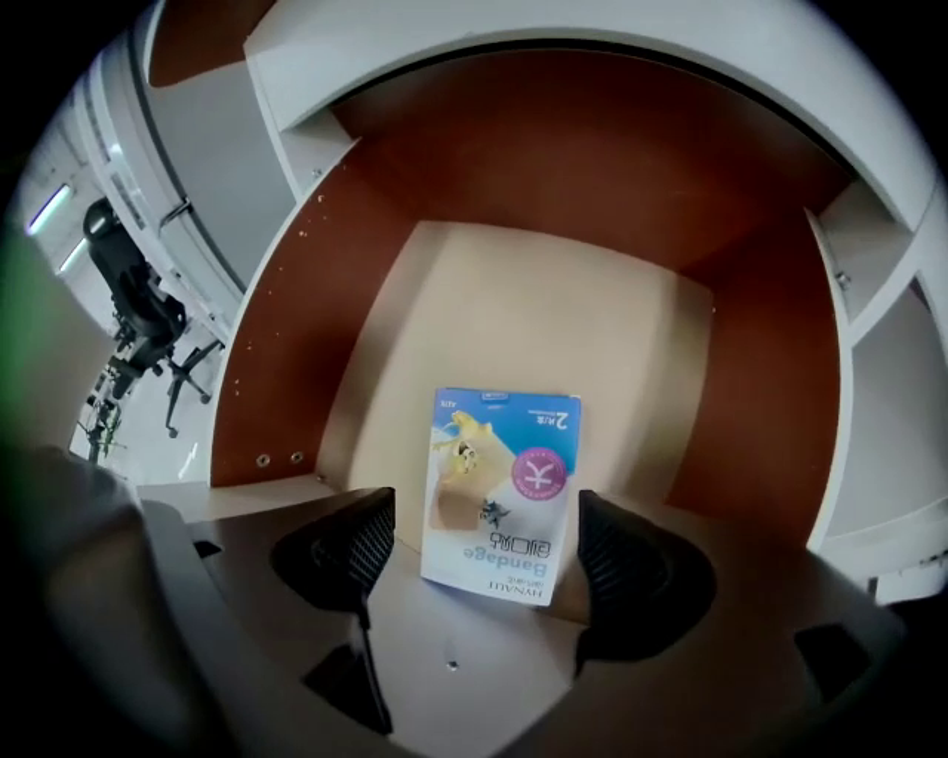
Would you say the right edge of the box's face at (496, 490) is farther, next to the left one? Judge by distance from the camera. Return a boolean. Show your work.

Normal (right, down, forward): x=-0.27, y=-0.18, z=-0.95
Result: false

